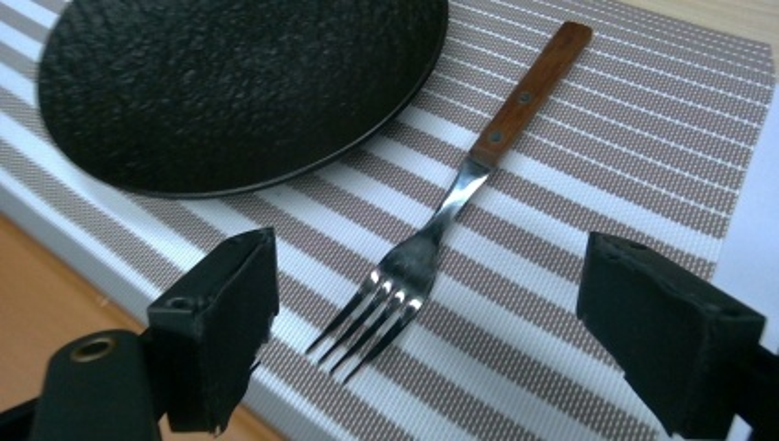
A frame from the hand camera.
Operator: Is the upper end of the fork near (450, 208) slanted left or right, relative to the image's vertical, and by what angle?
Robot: 35° right
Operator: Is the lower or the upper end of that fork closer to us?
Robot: lower
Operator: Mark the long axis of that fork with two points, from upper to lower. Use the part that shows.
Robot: (581, 23) and (332, 374)
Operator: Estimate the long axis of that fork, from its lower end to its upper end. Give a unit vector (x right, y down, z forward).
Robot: (0.59, -0.78, 0.22)
